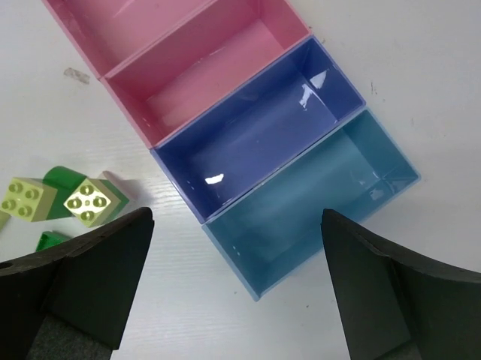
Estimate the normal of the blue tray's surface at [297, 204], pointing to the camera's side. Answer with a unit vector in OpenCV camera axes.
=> x=-0.04, y=-0.03, z=-1.00
